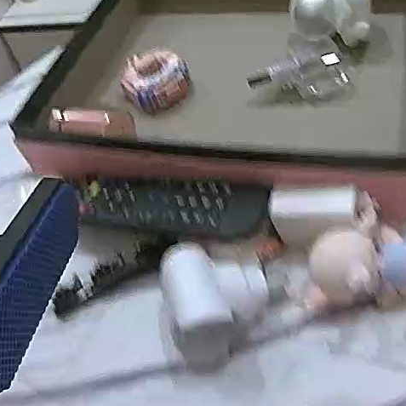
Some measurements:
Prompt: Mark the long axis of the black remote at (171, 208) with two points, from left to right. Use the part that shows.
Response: (74, 197) and (269, 216)

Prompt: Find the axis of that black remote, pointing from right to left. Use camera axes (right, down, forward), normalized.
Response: [-0.89, -0.06, 0.45]

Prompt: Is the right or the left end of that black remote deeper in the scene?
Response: Left.

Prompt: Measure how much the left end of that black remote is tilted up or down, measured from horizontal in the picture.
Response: Up by 5°.

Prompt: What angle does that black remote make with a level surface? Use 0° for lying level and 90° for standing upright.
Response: 6°.

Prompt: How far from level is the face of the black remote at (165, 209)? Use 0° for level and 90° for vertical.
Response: 9°.

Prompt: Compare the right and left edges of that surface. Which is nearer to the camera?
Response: Right.

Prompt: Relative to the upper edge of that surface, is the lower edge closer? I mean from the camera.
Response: Yes.

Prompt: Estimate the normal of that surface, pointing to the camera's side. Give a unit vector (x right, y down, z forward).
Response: [-0.29, -0.68, -0.67]

